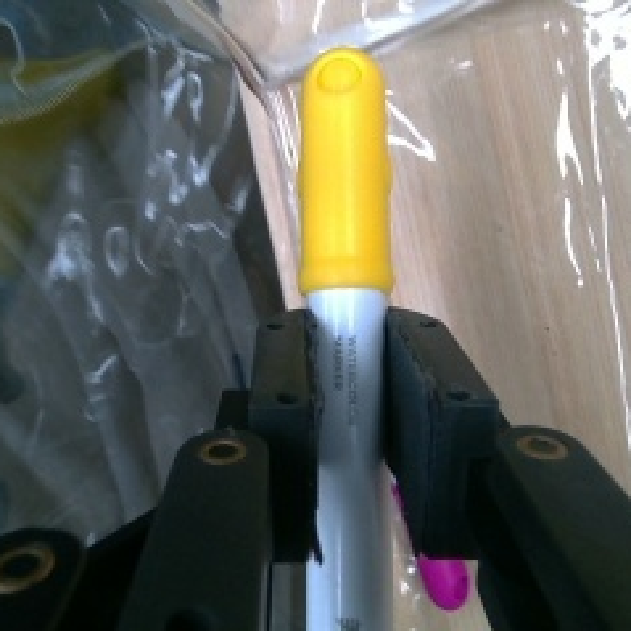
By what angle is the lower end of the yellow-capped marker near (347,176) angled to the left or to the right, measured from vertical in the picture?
Right by 1 deg
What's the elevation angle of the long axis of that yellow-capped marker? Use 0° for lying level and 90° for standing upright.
10 deg
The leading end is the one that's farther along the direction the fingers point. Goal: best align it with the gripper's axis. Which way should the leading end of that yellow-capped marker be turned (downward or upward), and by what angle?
Turn it down by 68 deg
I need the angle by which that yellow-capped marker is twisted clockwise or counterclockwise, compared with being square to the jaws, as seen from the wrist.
CCW by 1 deg
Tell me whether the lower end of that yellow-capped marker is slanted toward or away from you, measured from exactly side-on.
Toward
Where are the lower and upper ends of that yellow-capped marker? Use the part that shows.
(349,293) and (345,48)
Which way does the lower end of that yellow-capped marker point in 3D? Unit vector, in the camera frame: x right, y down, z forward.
x=0.01, y=1.00, z=-0.08
